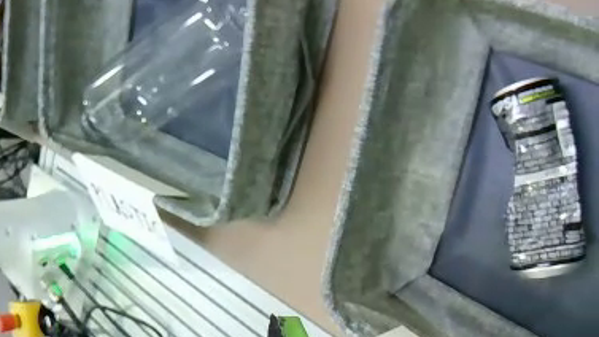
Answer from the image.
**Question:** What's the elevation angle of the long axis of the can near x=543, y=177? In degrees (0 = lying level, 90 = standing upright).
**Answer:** 4 degrees

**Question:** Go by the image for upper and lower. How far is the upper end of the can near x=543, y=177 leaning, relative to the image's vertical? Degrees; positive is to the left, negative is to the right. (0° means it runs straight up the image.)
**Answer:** 5

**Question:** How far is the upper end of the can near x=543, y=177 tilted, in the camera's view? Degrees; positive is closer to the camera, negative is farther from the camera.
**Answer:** 3

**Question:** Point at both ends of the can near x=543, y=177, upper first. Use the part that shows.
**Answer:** x=531, y=78 and x=548, y=275

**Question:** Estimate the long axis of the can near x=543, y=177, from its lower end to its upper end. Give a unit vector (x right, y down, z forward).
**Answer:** (-0.11, -0.99, 0.00)

